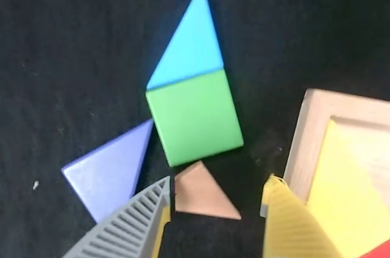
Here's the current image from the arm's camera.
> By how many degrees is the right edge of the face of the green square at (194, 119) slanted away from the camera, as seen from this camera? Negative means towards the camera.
3
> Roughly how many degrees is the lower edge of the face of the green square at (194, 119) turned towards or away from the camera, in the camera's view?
away by 7°
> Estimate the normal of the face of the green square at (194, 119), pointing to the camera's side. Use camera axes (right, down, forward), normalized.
[0.05, 0.16, -0.99]
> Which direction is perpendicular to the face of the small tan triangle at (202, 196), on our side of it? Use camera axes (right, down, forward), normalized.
[-0.01, 0.27, -0.96]
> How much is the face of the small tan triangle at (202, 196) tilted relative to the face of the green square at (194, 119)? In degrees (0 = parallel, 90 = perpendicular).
8°
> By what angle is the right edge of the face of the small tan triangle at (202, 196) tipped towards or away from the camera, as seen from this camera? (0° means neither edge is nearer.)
away by 1°
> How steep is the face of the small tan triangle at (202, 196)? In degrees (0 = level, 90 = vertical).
6°
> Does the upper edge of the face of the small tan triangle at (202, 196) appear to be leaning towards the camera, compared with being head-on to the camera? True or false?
true
